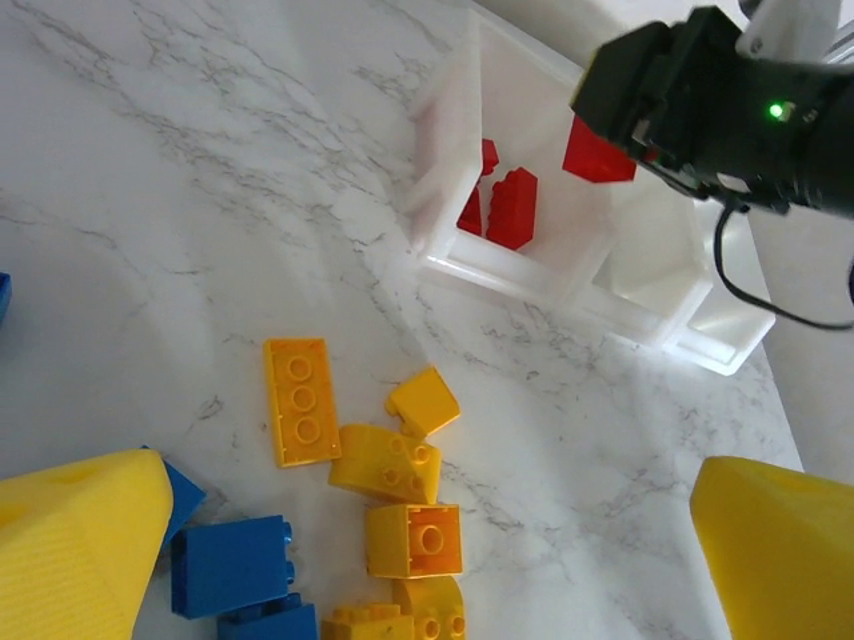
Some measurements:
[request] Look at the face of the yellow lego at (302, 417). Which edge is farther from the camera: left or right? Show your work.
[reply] Normal (right, down, forward): x=0.44, y=-0.34, z=-0.83
Result: The right edge
